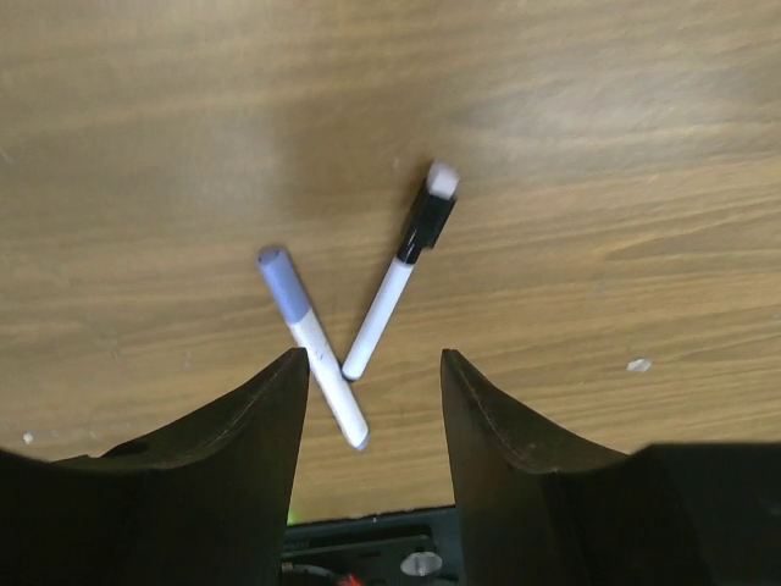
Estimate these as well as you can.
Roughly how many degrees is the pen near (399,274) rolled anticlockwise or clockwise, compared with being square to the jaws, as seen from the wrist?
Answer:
clockwise by 23 degrees
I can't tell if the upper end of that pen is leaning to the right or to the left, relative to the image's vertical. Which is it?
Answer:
to the right
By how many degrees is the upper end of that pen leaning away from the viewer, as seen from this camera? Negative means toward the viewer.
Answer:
-33
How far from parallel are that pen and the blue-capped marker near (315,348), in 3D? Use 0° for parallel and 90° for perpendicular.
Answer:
37 degrees
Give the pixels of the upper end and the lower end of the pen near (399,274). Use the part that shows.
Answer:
(451,167) and (348,379)
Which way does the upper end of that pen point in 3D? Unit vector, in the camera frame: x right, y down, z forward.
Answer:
[0.37, -0.75, -0.55]
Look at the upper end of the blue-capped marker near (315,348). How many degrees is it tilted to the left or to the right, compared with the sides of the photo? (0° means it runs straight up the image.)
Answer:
to the left by 27 degrees
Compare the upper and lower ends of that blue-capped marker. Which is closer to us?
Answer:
the upper end
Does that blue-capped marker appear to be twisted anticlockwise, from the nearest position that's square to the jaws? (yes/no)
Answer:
yes
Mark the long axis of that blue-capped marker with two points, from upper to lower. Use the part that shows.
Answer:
(266,249) and (365,447)
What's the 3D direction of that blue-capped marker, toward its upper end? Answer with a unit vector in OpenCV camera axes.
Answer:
[-0.27, -0.78, -0.57]
